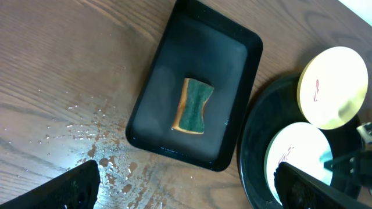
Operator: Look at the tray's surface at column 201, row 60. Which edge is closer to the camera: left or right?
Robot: Left.
